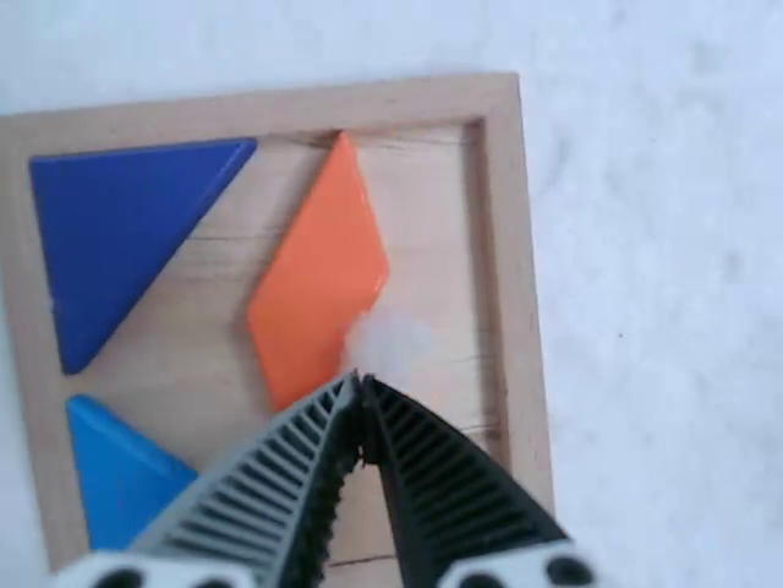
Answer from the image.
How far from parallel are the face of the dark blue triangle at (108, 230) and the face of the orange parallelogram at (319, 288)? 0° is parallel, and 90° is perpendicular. 6°
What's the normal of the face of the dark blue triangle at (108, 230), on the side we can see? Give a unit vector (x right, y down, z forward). (0.02, 0.01, -1.00)
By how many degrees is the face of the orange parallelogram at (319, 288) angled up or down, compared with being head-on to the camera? Down by 2°
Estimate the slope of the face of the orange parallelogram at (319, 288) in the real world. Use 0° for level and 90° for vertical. 2°
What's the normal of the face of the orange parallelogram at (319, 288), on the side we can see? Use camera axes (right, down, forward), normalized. (0.13, 0.05, -0.99)
